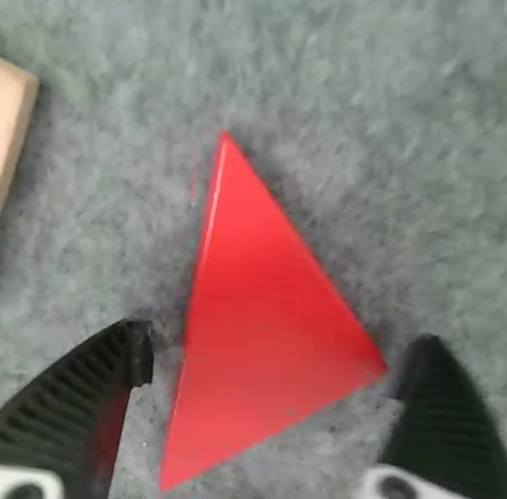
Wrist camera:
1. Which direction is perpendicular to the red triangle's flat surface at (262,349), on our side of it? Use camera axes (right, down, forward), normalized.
x=0.11, y=0.40, z=-0.91
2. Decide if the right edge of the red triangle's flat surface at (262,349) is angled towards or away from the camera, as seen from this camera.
Away from the camera
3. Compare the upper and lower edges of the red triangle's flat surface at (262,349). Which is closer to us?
The upper edge
